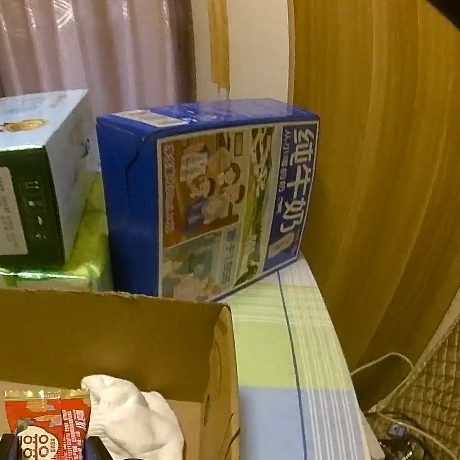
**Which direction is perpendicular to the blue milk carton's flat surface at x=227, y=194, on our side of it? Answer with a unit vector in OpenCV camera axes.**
(0.71, 0.41, -0.57)

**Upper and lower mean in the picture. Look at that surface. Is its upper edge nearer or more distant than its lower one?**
Nearer

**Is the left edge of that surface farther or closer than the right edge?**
Closer

